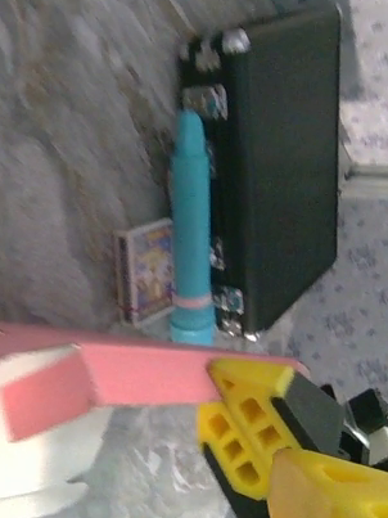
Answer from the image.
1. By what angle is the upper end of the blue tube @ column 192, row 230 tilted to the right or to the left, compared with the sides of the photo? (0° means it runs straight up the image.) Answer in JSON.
{"direction": "left", "degrees": 2}
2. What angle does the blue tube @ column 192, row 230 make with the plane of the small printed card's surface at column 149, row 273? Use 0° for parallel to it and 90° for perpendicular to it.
2°
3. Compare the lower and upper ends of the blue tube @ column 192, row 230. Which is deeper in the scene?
Lower
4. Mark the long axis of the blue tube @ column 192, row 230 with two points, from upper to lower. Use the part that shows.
column 188, row 110 and column 194, row 345
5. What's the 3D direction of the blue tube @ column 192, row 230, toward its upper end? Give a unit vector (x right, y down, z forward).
x=-0.03, y=-0.93, z=-0.36
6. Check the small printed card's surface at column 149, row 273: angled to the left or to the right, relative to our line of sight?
Right
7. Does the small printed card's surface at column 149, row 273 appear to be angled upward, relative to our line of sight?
No
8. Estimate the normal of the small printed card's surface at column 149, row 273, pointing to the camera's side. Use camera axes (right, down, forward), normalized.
x=0.81, y=0.15, z=-0.56
